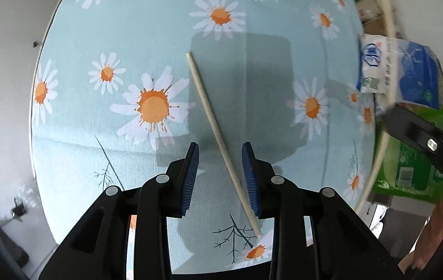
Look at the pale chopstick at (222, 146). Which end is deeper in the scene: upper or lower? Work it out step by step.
Ends: lower (259, 237); upper (187, 52)
Axis, upper to lower (right, down, forward): [0.35, 0.92, 0.20]
Result: lower

